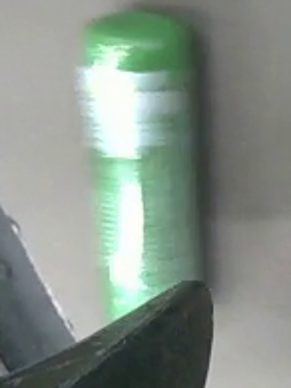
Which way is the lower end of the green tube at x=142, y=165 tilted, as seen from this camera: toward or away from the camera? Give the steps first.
Ends: lower x=154, y=314; upper x=131, y=12
Axis, upper to lower (right, down, forward): (0.07, 0.90, 0.43)
Result: Away from the camera

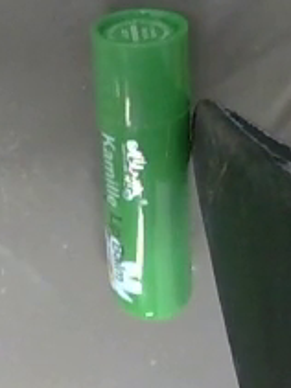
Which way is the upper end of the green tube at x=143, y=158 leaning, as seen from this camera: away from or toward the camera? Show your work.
Ends: upper x=135, y=9; lower x=150, y=319
Axis, lower to upper (right, down, forward): (-0.03, -0.84, -0.54)
Result: Toward the camera

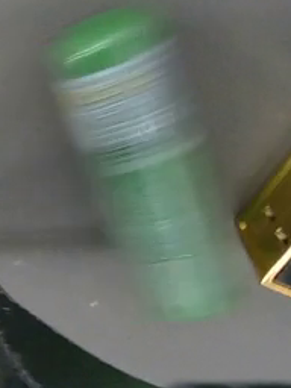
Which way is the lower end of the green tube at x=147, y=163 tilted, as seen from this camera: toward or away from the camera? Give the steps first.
Ends: lower x=202, y=318; upper x=94, y=16
Axis, upper to lower (right, down, forward): (0.28, 0.83, 0.48)
Result: Away from the camera

